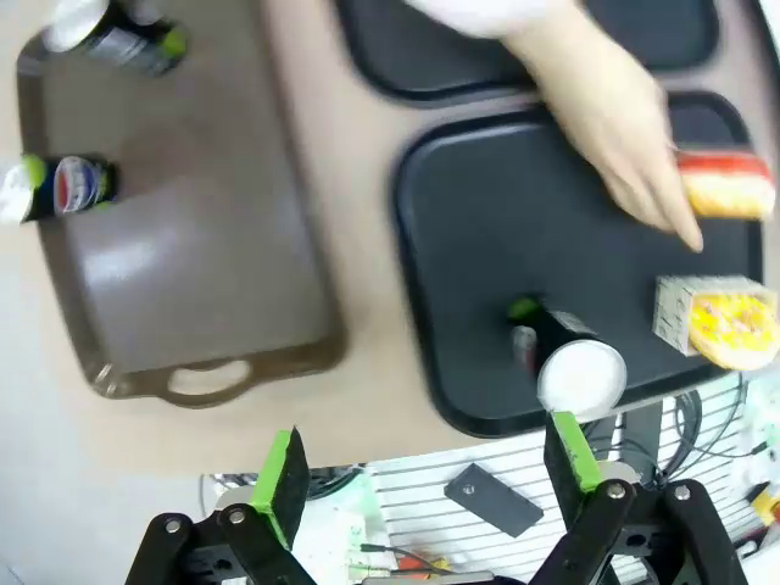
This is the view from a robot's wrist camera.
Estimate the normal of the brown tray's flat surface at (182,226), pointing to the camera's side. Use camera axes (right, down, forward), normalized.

x=-0.06, y=0.25, z=-0.97

